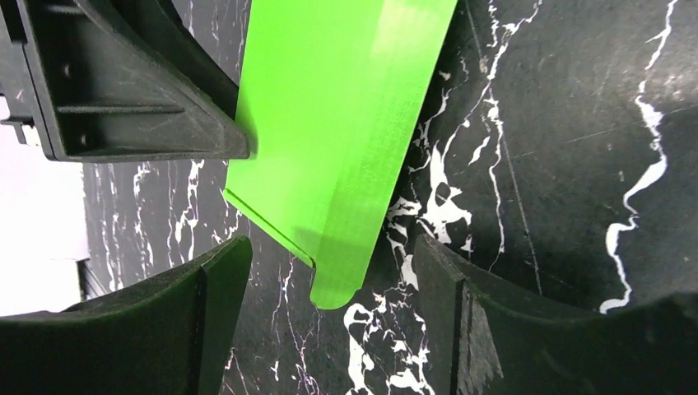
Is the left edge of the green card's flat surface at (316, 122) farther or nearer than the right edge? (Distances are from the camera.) Farther.
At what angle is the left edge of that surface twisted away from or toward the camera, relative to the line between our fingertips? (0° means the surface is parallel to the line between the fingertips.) 43 deg away.
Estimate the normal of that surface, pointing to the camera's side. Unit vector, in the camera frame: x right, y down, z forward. [-0.67, 0.11, -0.73]
